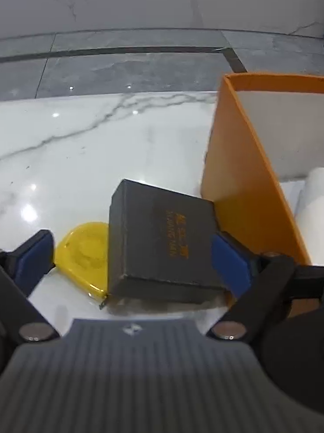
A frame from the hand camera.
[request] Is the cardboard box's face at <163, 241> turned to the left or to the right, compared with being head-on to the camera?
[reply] To the right.
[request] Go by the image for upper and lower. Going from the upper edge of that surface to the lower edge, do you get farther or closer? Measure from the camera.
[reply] Closer.
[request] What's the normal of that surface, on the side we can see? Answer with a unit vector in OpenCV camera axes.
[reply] (0.44, -0.54, -0.72)
